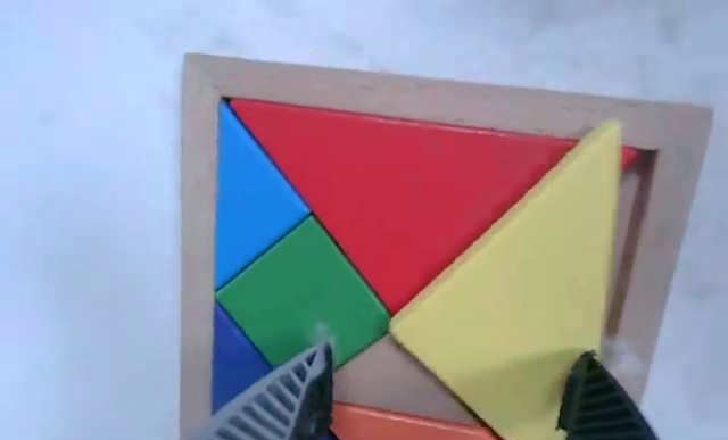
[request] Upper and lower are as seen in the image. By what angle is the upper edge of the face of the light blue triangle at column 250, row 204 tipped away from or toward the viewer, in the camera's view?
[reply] 5 deg toward the viewer.
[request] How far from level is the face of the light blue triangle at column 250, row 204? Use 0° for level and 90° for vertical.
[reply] 2 deg.
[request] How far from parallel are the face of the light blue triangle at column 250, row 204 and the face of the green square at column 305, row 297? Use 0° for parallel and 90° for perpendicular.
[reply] 3 deg.
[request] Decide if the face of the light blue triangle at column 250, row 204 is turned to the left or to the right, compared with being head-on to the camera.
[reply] To the left.
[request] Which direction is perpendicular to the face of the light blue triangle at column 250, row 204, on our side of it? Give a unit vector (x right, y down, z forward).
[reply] [-0.19, 0.10, -0.98]
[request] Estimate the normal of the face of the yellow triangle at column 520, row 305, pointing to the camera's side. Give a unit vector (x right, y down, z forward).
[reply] [-0.04, 0.19, -0.98]
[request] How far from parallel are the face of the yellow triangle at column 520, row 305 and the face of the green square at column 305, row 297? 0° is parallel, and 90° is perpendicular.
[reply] 7 deg.
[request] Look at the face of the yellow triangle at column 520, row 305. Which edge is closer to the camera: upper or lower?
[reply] The upper edge.
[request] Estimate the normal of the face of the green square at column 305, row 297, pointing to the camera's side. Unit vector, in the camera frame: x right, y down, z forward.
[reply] [-0.14, 0.13, -0.98]
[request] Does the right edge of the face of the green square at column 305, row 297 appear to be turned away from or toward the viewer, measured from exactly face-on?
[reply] Toward the viewer.
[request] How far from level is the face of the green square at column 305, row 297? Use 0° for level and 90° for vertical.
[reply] 2 deg.
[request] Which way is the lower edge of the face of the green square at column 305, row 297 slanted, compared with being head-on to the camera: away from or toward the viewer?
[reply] Away from the viewer.
